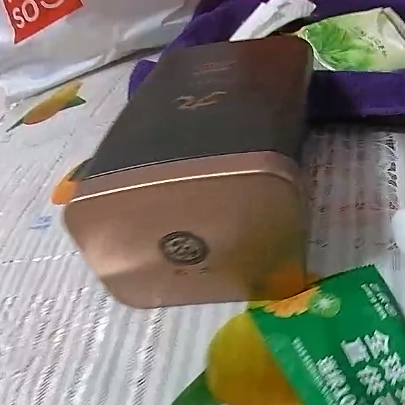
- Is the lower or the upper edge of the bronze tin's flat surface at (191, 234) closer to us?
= The upper edge.
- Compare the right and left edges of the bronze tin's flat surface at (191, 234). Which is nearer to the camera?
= The right edge.
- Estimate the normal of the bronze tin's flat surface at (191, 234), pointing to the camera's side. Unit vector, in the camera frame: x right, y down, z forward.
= x=-0.16, y=0.64, z=-0.75
